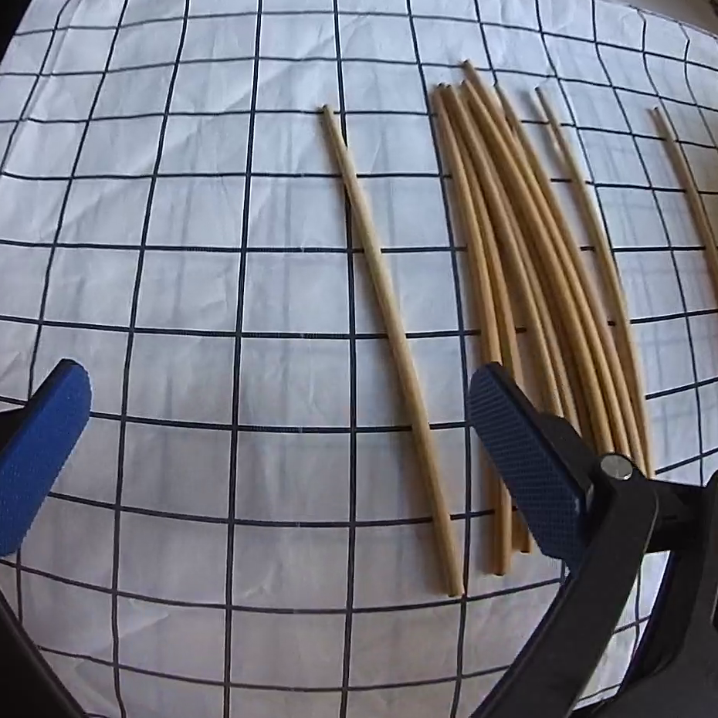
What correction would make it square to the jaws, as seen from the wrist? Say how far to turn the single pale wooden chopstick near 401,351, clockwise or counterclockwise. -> turn it 15° clockwise
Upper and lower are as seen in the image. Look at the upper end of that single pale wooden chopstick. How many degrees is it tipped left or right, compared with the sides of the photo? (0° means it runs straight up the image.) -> 15° left
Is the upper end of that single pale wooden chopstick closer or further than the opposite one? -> further
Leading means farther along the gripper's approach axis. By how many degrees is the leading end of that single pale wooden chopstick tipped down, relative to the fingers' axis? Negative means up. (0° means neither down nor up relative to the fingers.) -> -48
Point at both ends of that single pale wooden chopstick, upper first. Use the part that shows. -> 326,105 and 457,597
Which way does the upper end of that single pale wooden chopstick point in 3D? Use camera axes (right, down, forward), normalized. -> (-0.24, -0.96, 0.15)
